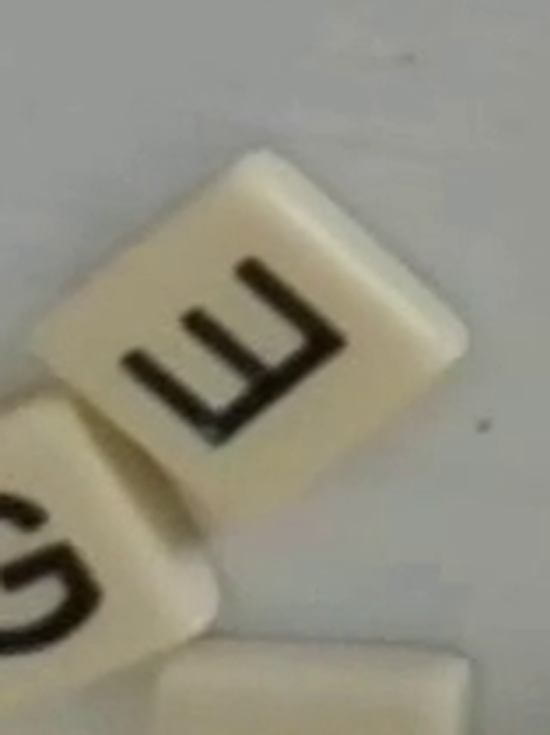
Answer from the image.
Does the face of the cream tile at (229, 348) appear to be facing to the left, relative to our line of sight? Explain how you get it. Normal (right, down, forward): x=-0.38, y=0.46, z=-0.80
Result: yes
